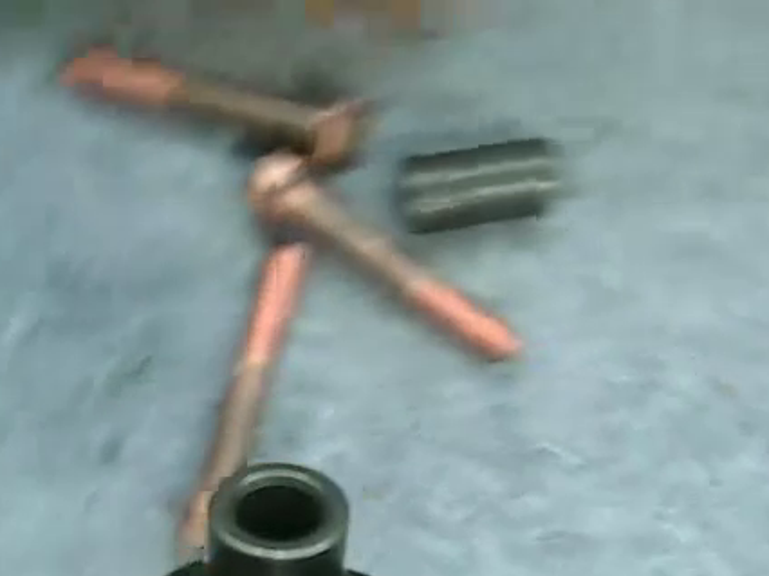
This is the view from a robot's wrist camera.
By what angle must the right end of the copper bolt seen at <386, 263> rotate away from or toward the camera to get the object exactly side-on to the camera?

Turn it toward the camera by 1 degree.

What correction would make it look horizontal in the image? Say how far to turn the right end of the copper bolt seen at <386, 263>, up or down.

Turn it up by 36 degrees.

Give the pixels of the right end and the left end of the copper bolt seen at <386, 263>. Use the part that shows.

<514, 355> and <254, 167>

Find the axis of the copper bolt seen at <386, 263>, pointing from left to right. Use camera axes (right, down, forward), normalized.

(0.81, 0.58, 0.03)

